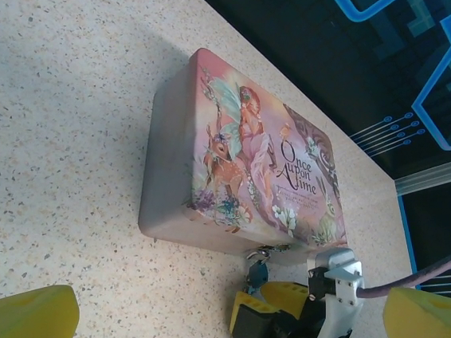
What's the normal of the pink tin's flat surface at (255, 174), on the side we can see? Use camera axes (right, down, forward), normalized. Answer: [0.68, -0.34, -0.65]
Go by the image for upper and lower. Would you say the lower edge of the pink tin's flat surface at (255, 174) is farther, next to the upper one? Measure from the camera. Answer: No
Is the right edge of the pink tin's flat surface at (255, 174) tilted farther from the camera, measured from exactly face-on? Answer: Yes
